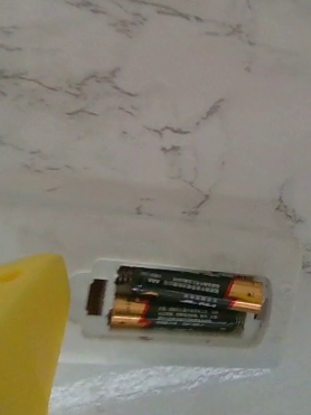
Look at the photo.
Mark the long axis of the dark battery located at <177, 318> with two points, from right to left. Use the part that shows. <244, 324> and <109, 312>
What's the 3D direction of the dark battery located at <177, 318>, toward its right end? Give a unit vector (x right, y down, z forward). (0.97, 0.16, 0.20)
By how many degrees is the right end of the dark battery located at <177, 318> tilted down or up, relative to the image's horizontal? Down by 5°
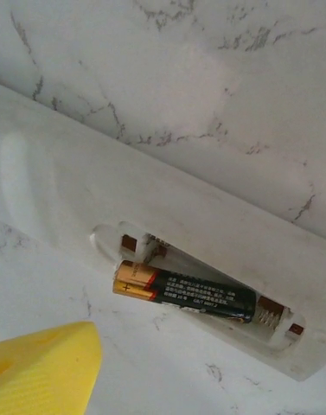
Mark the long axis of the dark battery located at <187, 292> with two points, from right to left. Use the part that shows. <255, 309> and <115, 274>
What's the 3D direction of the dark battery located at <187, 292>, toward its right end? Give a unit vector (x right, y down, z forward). (0.95, 0.27, -0.13)
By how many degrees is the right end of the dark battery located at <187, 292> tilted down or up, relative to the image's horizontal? Down by 14°
